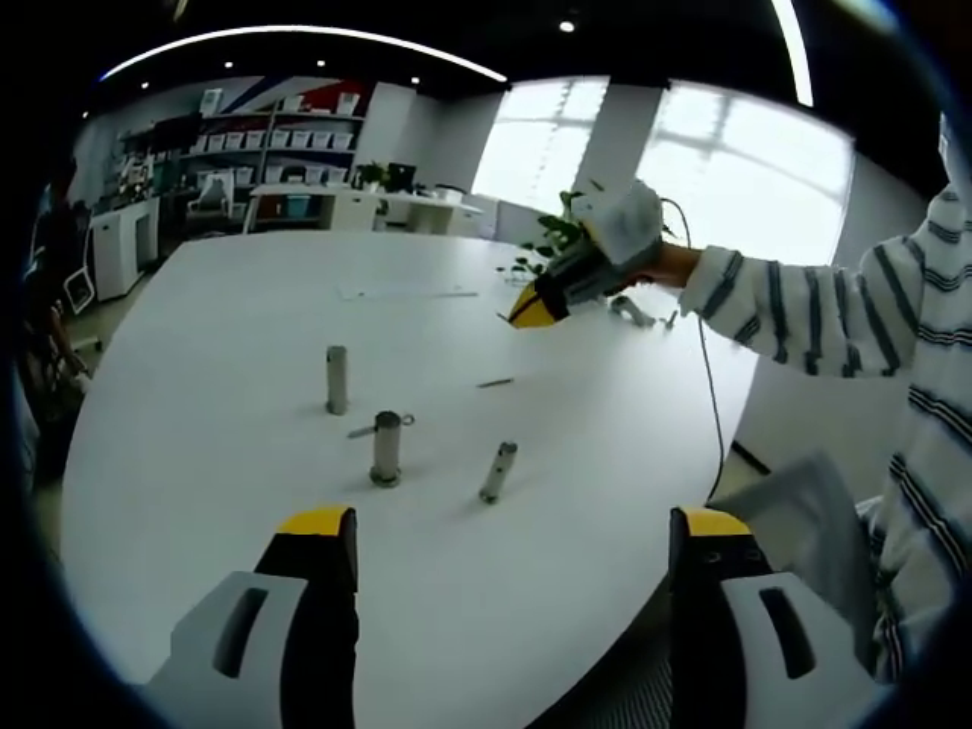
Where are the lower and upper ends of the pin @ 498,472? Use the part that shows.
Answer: 485,502 and 511,441
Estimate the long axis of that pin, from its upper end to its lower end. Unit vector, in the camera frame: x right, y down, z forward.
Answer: [-0.25, 0.85, 0.47]
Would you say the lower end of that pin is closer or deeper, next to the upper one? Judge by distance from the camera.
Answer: Deeper.
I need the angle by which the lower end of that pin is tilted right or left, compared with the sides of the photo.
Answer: 23° left.
